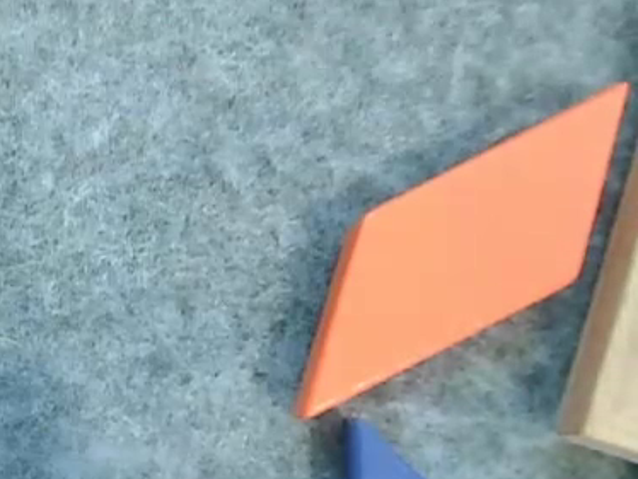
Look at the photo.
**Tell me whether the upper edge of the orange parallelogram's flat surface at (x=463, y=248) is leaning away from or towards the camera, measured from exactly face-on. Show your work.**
Normal (right, down, forward): (0.25, -0.24, -0.94)
Result: Away from the camera.

